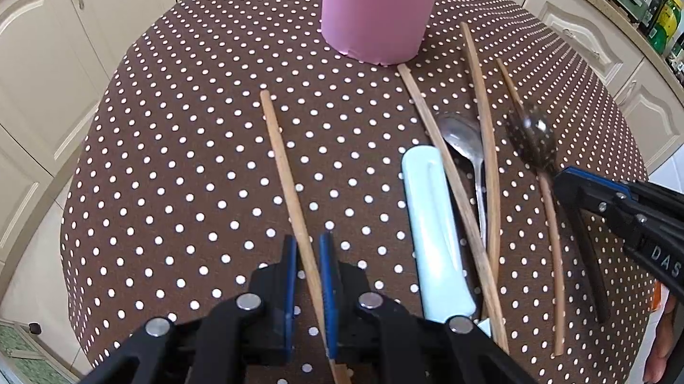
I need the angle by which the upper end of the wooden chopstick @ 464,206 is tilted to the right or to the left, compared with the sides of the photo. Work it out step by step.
Ends: upper 400,64; lower 502,355
Result: 19 degrees left
